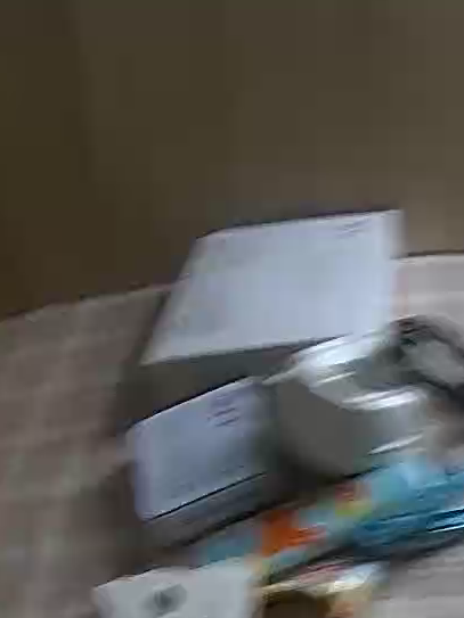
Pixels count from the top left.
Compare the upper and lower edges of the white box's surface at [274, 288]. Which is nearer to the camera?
Lower
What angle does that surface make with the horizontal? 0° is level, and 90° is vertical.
2°
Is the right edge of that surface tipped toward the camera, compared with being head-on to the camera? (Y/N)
Y
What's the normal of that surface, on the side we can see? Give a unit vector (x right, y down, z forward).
[-0.25, -0.77, -0.59]
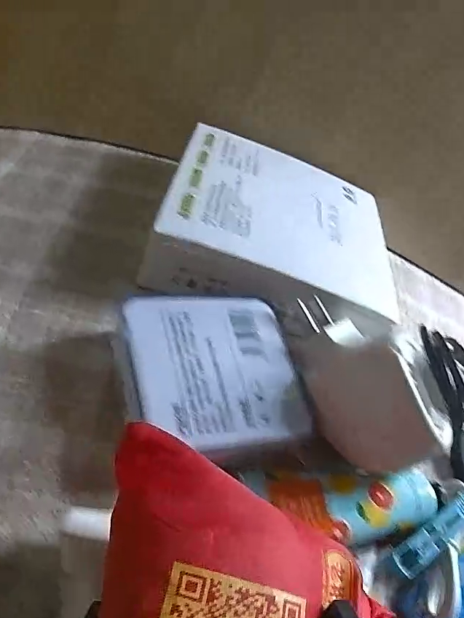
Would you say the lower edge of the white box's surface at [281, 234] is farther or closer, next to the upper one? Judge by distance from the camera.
Closer
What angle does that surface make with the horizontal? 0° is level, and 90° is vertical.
1°
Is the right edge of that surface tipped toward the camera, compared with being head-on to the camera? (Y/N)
N
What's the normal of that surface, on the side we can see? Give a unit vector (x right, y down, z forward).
[0.36, -0.59, -0.72]
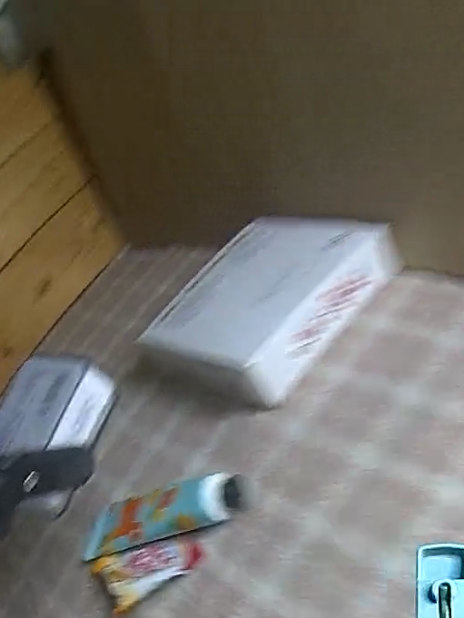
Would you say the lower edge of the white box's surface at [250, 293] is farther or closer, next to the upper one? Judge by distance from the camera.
Closer
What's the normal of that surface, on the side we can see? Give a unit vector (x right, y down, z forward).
[-0.51, -0.69, -0.51]
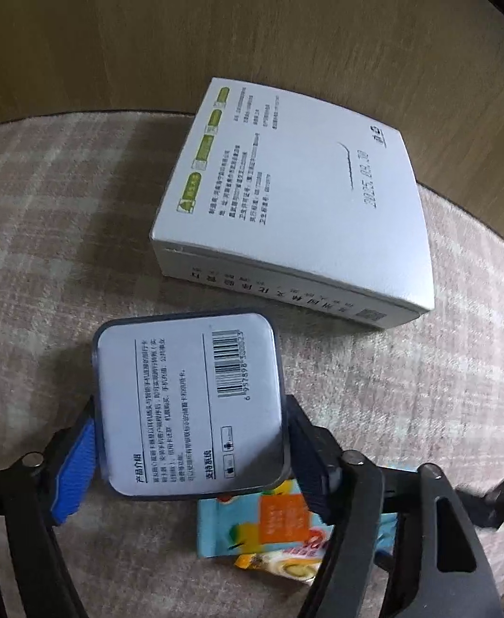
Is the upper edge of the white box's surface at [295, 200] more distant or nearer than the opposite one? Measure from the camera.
More distant
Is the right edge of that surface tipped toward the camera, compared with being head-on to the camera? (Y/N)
N
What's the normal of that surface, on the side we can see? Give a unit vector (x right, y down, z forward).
[0.17, -0.25, -0.95]
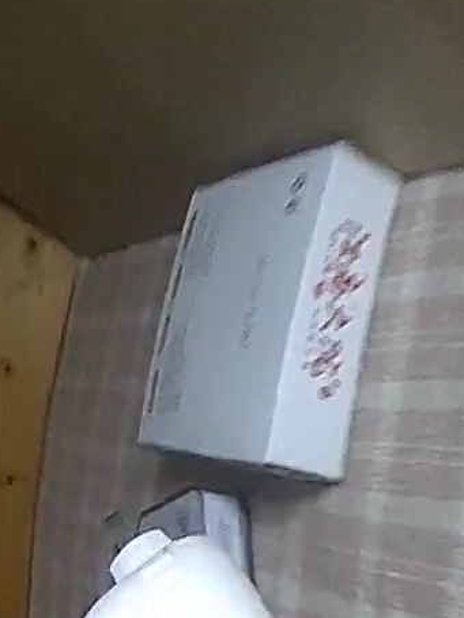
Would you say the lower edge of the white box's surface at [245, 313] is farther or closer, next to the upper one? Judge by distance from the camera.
Closer
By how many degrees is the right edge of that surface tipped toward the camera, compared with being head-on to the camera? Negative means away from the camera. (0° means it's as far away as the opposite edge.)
59
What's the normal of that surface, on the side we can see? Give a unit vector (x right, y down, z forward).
[-0.84, -0.28, -0.47]
